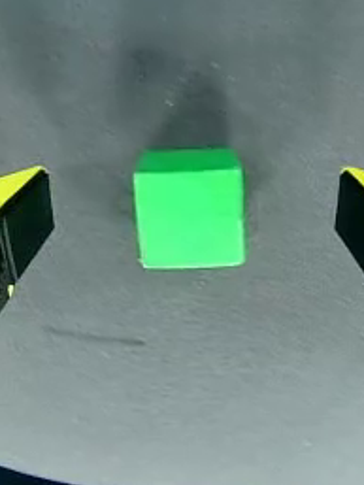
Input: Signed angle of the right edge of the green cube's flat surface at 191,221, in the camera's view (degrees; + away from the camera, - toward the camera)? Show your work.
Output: Normal (right, down, forward): [-0.03, 0.39, -0.92]
Result: 0
